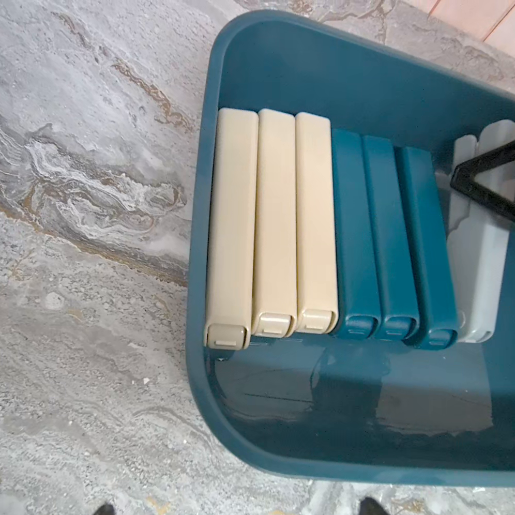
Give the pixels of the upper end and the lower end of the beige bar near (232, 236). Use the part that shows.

(239, 109) and (225, 349)

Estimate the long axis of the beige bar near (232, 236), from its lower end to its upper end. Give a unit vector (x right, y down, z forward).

x=0.04, y=-0.93, z=0.36

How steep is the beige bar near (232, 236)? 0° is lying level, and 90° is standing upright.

3°

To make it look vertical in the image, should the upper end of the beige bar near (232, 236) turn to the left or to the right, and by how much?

Turn it 3° left

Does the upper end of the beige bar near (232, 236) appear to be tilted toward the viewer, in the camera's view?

No

